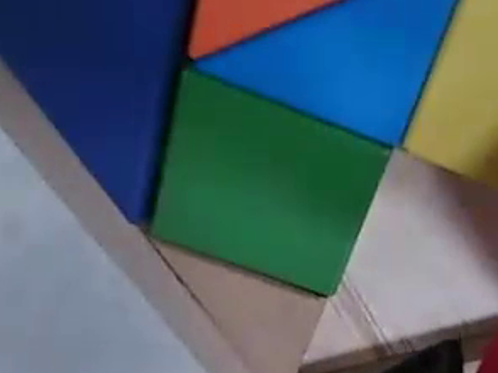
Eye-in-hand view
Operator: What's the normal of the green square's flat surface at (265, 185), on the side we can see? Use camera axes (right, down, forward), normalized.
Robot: [-0.29, 0.56, -0.78]
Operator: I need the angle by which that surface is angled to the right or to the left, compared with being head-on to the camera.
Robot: Left by 19 deg.
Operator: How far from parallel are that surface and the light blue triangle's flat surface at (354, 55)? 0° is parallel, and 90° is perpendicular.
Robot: 1 deg.
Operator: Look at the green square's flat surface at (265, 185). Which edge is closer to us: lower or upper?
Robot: Upper.
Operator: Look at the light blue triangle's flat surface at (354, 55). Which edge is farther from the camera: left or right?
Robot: Left.
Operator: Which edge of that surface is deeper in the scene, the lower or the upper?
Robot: Lower.
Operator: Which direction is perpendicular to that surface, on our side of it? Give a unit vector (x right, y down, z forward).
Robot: [-0.30, 0.57, -0.77]
